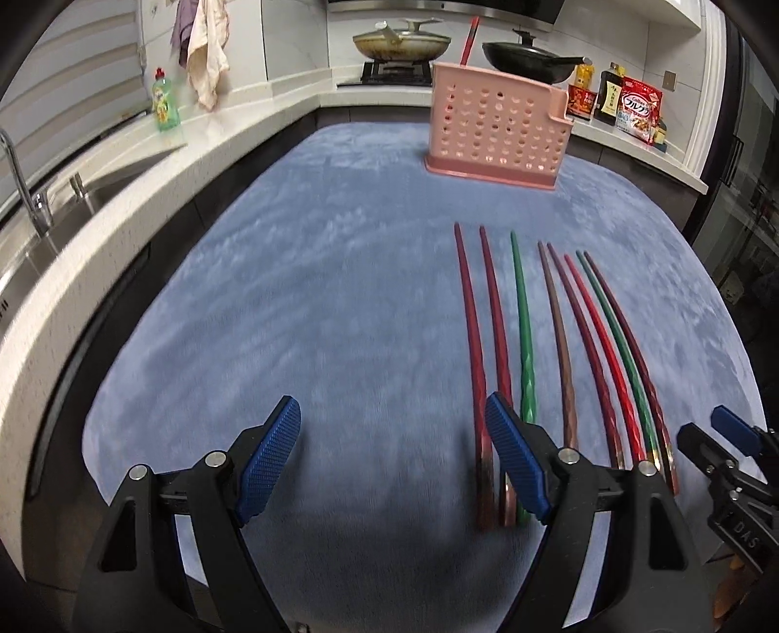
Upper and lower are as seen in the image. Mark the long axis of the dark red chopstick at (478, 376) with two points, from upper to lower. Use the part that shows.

(456, 223) and (484, 530)

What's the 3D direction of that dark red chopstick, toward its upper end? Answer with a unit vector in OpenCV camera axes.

x=0.07, y=-0.77, z=0.63

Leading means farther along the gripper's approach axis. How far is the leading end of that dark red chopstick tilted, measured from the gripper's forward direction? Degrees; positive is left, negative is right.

-5

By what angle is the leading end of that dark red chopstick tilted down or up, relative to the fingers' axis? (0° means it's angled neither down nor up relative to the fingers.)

Up by 35 degrees.

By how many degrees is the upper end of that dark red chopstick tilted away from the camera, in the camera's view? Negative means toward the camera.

36

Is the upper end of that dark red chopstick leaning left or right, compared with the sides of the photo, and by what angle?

Left by 5 degrees.

